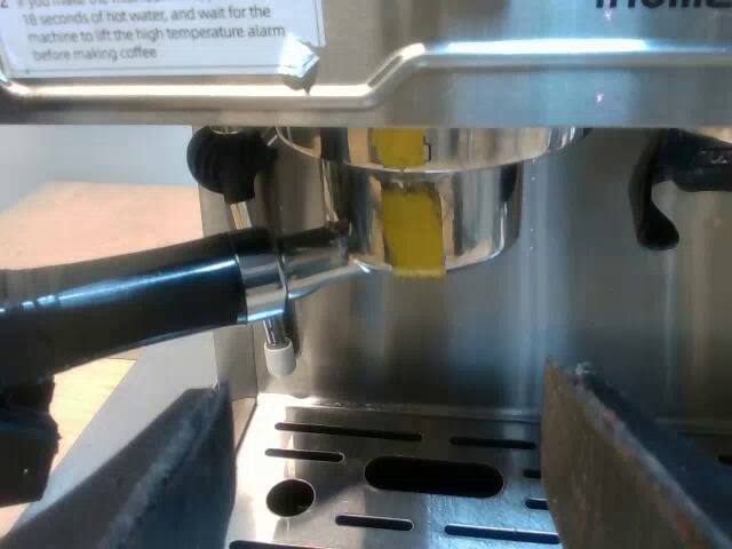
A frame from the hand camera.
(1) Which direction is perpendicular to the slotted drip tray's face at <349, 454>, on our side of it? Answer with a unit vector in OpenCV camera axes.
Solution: [-0.04, -0.88, -0.48]
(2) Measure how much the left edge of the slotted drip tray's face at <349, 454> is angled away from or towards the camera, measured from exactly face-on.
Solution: 4 degrees away.
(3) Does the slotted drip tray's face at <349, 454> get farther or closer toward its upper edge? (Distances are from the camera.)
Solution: Farther.
